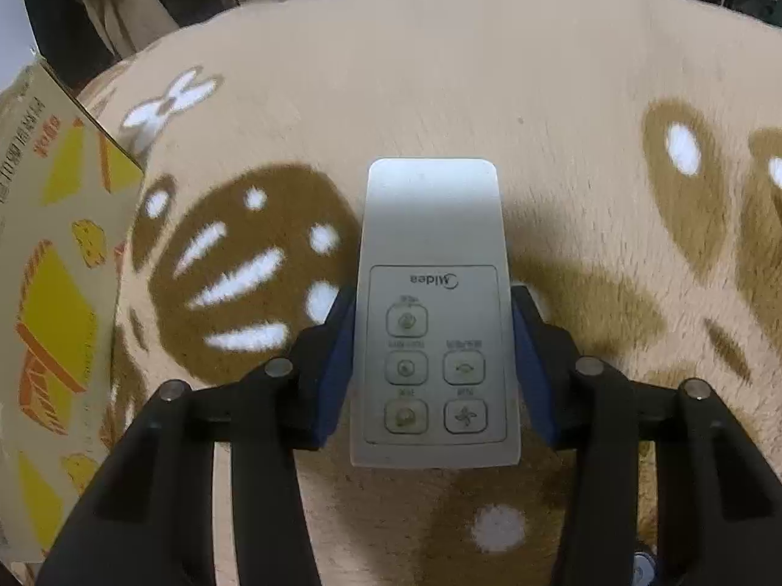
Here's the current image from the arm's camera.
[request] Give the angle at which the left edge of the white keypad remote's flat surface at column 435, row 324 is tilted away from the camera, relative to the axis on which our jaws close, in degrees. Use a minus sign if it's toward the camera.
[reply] 1
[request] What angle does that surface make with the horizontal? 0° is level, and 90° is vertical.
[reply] 6 degrees.
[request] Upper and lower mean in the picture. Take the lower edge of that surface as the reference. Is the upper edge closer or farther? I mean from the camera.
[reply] Farther.
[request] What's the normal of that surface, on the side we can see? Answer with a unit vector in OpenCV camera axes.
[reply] [-0.11, -0.30, -0.95]
